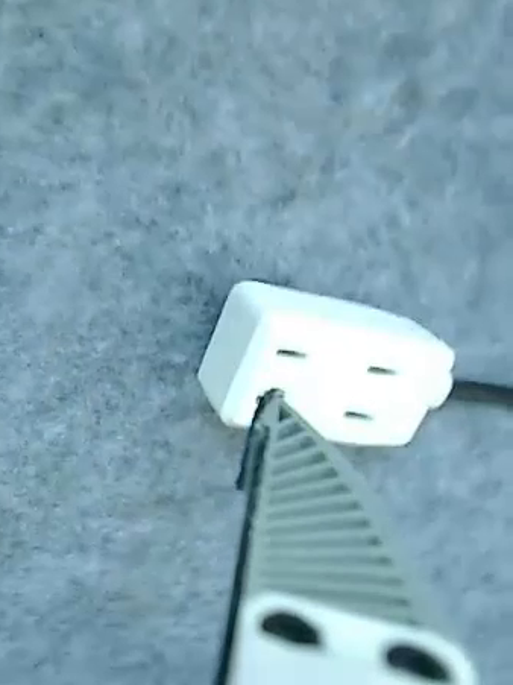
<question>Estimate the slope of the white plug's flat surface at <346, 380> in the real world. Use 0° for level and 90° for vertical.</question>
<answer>1 deg.</answer>
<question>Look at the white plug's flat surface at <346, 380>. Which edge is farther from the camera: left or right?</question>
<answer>Right.</answer>
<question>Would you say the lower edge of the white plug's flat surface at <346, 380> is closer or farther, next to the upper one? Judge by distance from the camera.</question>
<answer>Farther.</answer>
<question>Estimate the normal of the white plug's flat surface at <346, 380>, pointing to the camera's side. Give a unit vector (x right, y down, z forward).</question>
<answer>[0.27, 0.41, -0.87]</answer>
